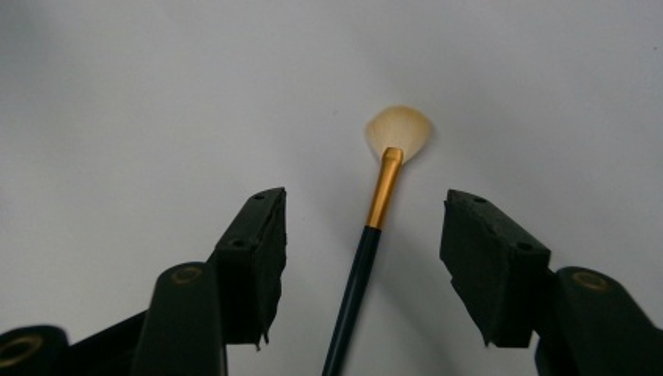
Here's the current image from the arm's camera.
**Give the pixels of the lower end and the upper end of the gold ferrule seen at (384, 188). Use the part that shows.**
(373, 227) and (395, 148)

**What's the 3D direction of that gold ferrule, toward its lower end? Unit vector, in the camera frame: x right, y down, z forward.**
x=-0.28, y=0.95, z=-0.15

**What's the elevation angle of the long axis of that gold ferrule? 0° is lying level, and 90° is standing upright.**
1°.

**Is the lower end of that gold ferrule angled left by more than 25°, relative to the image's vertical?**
No.

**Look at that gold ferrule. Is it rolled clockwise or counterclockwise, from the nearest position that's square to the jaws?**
Clockwise.

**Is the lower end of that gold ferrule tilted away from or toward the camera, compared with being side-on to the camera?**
Toward the camera.

